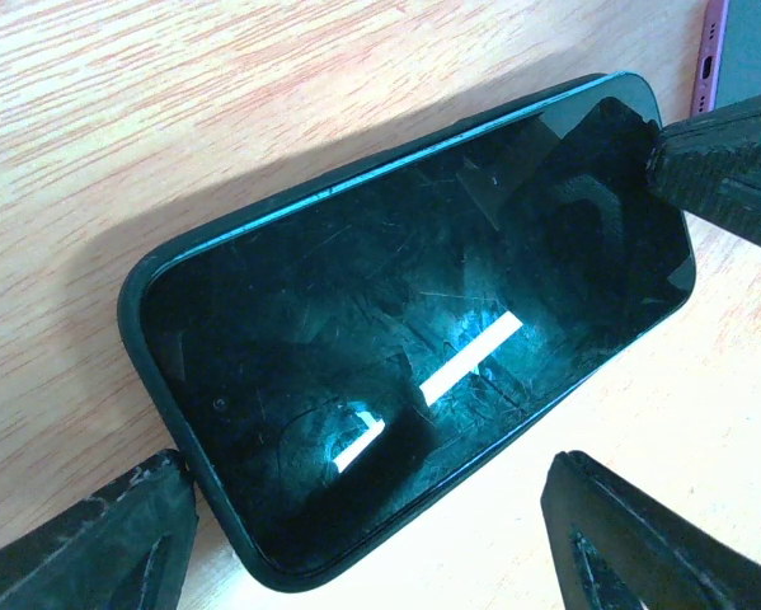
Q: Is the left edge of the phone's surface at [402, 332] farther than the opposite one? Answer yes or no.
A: no
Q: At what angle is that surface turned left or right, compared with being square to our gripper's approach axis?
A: 29 degrees right
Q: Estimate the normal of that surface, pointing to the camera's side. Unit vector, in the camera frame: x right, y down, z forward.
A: x=0.45, y=0.02, z=-0.89
